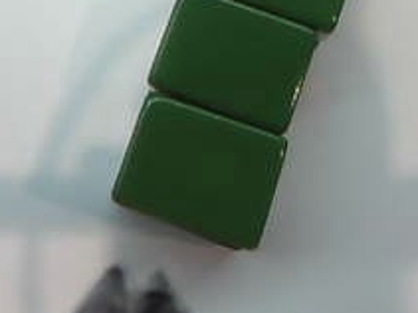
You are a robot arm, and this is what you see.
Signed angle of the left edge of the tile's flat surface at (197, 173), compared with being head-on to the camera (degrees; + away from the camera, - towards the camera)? 0
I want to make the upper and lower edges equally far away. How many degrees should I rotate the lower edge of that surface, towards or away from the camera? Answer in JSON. {"turn": "away", "degrees": 1}
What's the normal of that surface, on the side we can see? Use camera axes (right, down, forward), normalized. x=0.02, y=-0.04, z=-1.00
